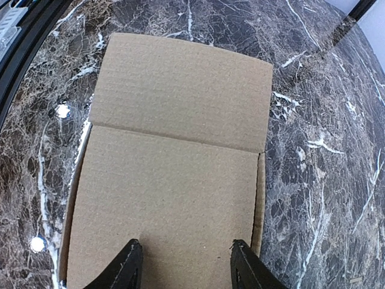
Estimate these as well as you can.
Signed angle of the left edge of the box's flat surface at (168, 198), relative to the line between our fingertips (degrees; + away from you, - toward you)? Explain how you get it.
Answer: Normal (right, down, forward): [0.13, -0.25, -0.96]
Line between the fingertips: [1.00, -0.01, 0.02]
Result: -7
